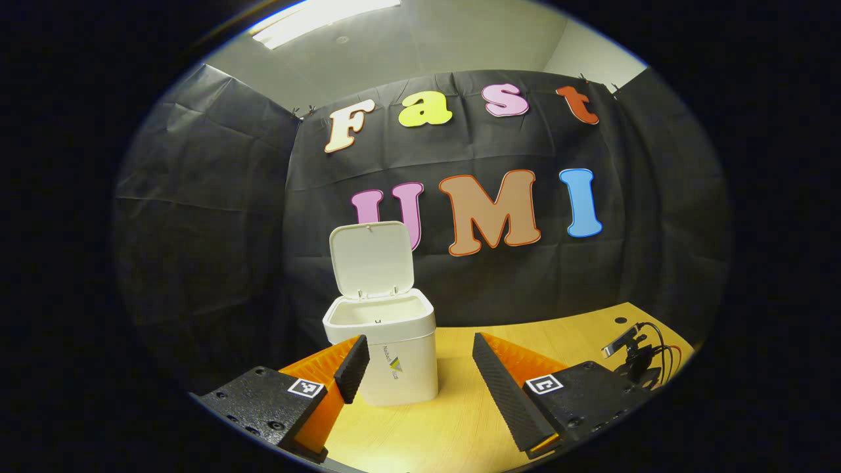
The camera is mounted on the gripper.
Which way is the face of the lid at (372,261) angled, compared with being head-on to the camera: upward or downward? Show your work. Normal (right, down, forward): (0.23, 0.10, -0.97)
Result: Down.
